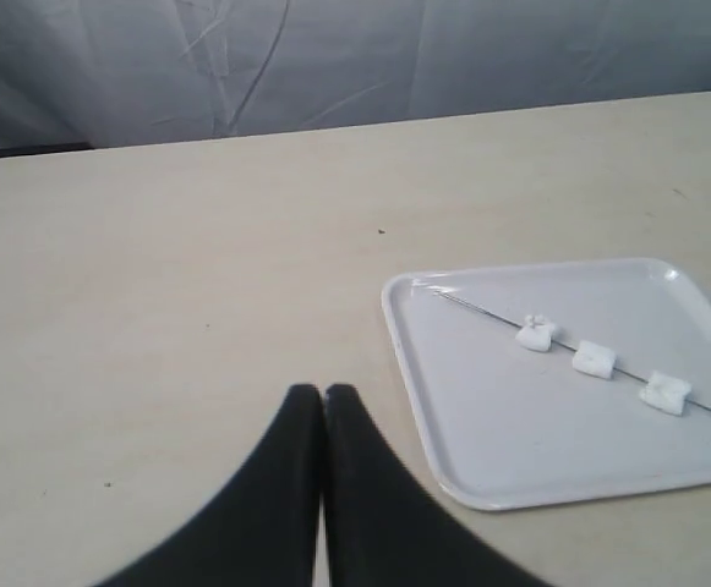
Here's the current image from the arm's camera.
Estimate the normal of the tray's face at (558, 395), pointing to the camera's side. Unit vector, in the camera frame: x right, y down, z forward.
x=0.07, y=-0.70, z=-0.71
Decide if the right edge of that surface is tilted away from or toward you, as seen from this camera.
away
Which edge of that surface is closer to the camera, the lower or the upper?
lower
